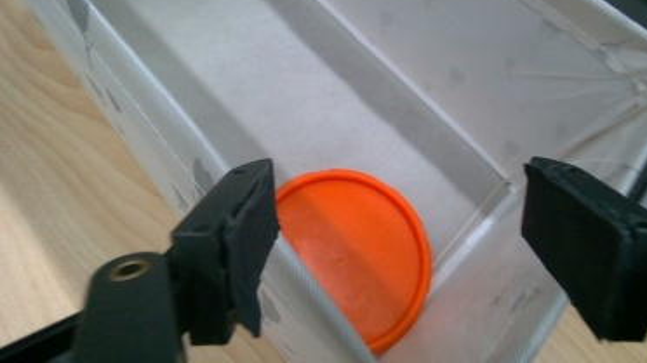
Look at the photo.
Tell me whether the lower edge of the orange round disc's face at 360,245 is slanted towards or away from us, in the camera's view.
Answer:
Towards
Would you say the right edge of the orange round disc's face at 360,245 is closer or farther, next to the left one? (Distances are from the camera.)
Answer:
Farther
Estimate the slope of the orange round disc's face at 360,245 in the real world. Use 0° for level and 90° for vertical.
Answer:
2 deg
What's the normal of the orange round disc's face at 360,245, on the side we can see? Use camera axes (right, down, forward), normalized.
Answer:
[0.11, -0.40, -0.91]
